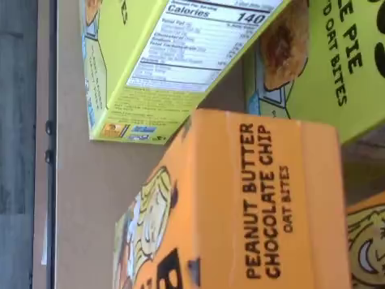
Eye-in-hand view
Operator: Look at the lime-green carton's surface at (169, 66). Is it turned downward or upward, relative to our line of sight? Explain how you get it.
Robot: Normal (right, down, forward): [0.08, 0.92, -0.38]
Result: Down.
